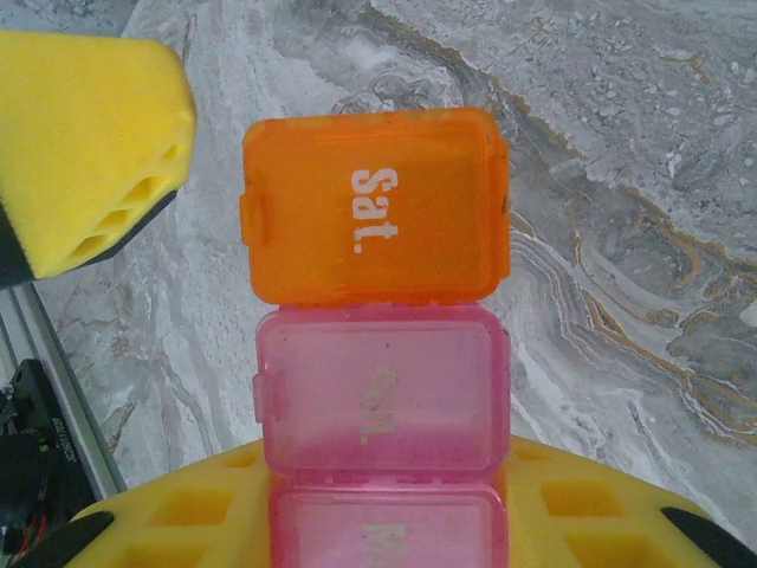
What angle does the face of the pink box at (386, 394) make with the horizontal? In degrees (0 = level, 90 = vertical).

31 degrees

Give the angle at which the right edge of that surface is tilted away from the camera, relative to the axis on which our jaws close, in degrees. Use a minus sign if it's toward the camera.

-5

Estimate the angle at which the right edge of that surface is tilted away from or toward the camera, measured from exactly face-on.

toward by 5 degrees

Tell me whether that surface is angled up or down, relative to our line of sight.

down

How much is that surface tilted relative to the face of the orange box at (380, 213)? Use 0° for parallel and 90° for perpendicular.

3 degrees

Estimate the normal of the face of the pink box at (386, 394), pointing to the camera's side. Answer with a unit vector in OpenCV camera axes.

(-0.10, 0.13, -0.99)

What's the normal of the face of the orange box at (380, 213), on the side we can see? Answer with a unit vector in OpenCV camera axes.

(-0.13, 0.09, -0.99)

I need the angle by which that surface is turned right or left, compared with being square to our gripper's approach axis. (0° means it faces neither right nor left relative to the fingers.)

left by 8 degrees

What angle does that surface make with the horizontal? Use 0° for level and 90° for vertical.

29 degrees

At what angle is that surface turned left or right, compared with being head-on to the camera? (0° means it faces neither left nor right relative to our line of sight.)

left by 7 degrees

